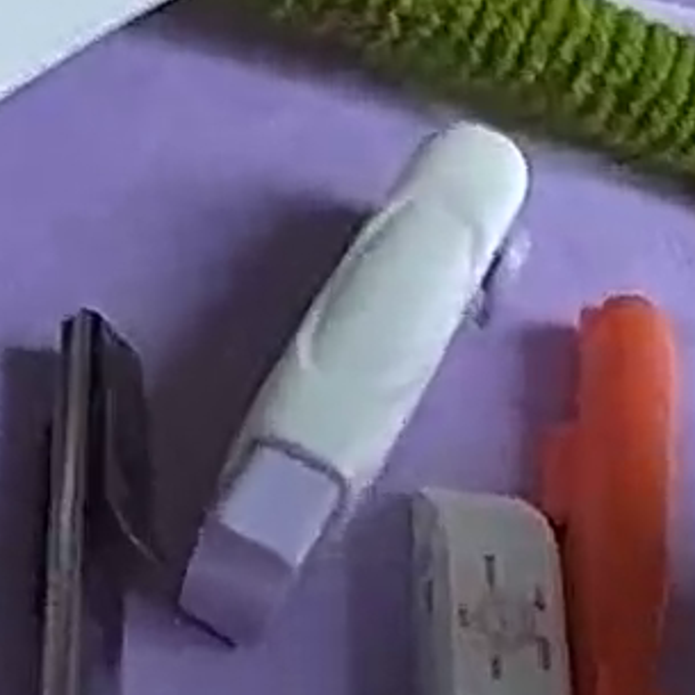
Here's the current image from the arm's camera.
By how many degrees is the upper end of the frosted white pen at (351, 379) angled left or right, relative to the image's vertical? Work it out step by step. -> Ends: upper (492, 128); lower (205, 628)
Result: 30° right
